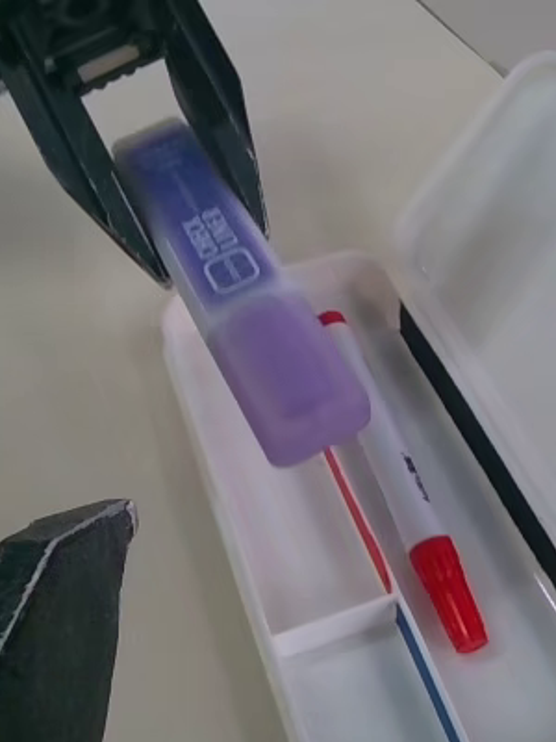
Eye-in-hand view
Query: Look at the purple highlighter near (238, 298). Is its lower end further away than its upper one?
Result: no
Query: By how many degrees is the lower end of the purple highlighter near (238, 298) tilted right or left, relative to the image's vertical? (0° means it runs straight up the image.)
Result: right by 30°
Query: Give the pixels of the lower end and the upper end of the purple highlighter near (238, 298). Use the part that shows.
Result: (328, 452) and (139, 129)
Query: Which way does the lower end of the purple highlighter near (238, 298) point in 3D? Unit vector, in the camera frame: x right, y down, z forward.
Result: (0.41, 0.71, -0.57)
